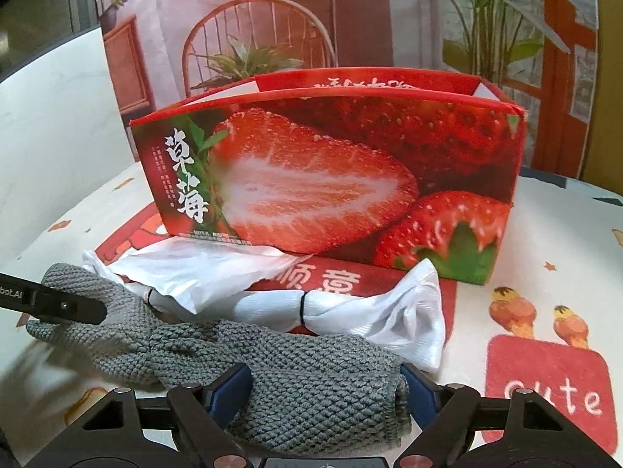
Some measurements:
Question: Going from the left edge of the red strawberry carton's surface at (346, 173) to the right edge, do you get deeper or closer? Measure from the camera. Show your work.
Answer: Normal (right, down, forward): x=-0.38, y=0.55, z=-0.74
Result: closer

